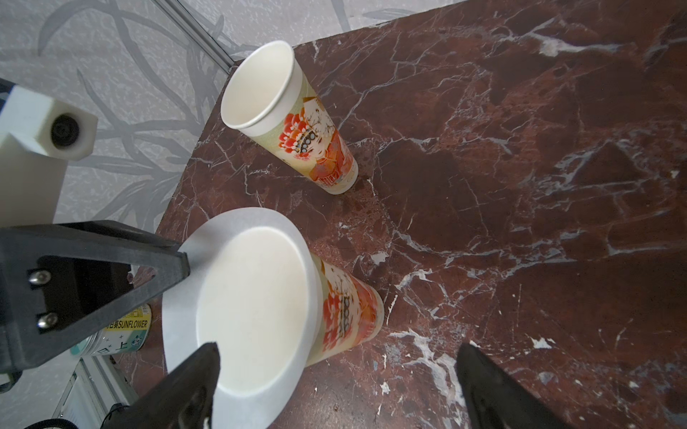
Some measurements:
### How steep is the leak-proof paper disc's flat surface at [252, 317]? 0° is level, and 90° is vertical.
1 deg

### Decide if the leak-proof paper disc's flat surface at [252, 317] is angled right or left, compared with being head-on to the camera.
left

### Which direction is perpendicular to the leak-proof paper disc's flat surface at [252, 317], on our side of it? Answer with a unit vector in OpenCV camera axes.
(-0.44, -0.35, -0.82)

